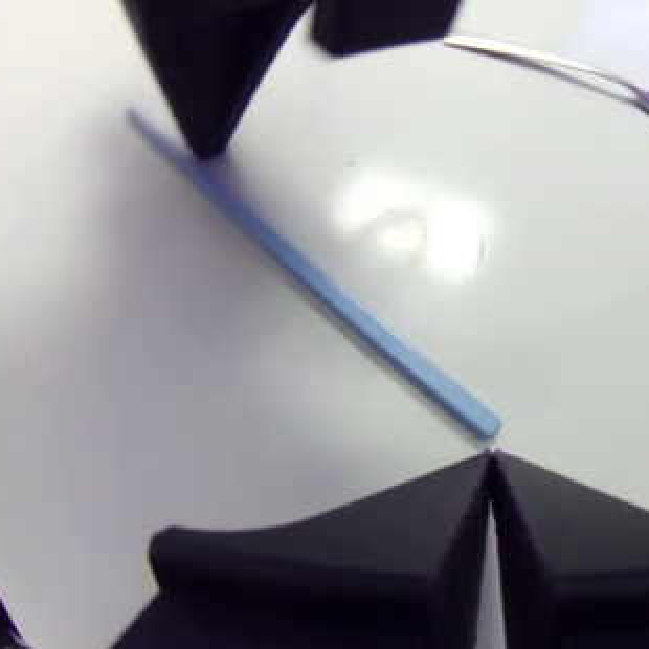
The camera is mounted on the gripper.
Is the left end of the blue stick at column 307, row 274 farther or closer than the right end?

Farther.

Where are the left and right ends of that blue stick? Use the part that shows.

column 130, row 110 and column 497, row 431

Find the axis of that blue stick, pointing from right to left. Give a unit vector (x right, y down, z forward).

(-0.72, -0.62, 0.30)

